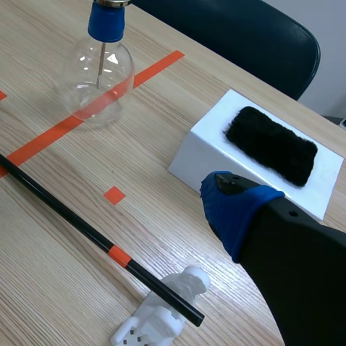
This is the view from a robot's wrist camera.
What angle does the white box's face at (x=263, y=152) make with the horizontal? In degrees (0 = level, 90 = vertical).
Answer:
6 degrees
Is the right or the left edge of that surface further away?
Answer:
right
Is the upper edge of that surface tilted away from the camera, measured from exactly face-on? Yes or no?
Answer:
yes
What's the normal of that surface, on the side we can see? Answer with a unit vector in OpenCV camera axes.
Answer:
x=0.24, y=-0.52, z=-0.82
